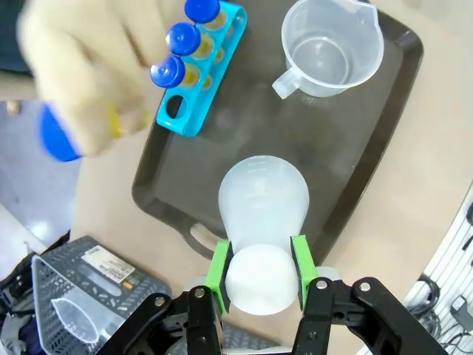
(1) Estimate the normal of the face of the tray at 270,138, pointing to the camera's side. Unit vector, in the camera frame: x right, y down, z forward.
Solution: (-0.18, 0.20, -0.96)
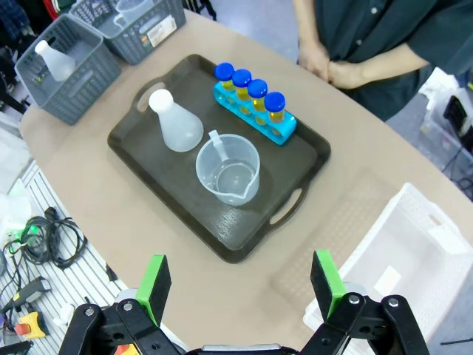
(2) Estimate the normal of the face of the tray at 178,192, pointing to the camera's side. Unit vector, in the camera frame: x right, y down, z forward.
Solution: (-0.12, -0.27, -0.95)
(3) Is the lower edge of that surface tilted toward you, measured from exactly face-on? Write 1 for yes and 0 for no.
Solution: 1
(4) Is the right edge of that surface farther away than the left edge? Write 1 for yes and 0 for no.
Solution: 0
